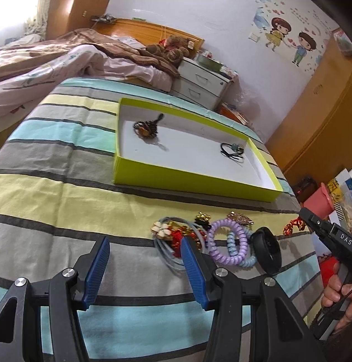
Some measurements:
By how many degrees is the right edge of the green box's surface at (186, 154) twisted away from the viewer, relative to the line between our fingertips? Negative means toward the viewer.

16

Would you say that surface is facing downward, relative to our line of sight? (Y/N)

N

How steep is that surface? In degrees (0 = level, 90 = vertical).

2 degrees

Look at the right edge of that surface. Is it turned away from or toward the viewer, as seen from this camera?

away

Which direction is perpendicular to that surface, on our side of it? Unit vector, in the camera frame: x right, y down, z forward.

(0.42, -0.62, -0.66)

